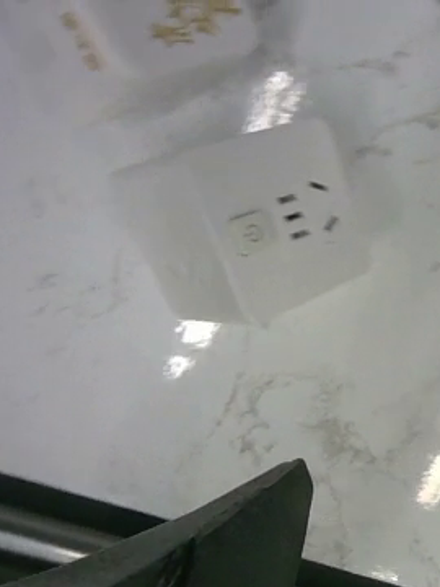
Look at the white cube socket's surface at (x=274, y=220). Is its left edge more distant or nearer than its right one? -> nearer
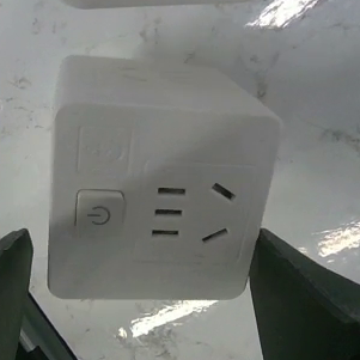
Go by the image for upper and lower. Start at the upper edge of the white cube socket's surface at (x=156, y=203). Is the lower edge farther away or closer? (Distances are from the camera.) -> farther away
